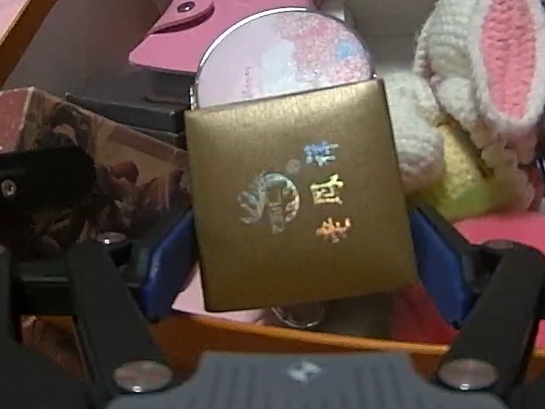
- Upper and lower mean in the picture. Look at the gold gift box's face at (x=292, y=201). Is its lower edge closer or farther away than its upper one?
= closer
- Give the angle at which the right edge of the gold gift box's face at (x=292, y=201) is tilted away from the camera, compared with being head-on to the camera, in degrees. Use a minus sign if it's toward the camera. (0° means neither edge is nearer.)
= -7
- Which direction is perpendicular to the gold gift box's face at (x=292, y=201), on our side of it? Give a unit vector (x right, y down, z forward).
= x=-0.15, y=-0.17, z=-0.97
